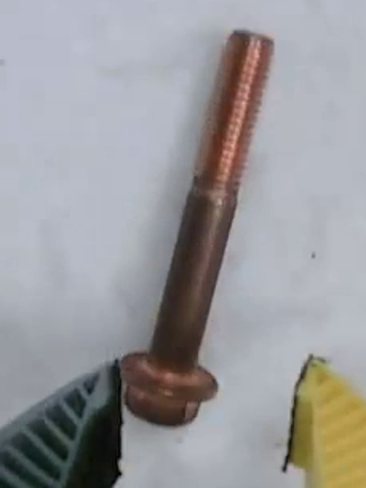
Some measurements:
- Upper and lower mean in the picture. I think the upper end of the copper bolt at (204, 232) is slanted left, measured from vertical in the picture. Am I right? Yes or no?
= no
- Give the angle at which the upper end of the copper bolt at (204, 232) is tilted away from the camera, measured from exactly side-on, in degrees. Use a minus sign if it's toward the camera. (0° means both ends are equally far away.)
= -7
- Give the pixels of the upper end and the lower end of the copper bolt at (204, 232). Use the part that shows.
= (255, 34) and (155, 422)
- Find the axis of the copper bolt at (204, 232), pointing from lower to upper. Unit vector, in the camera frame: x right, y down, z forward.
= [0.24, -0.96, -0.13]
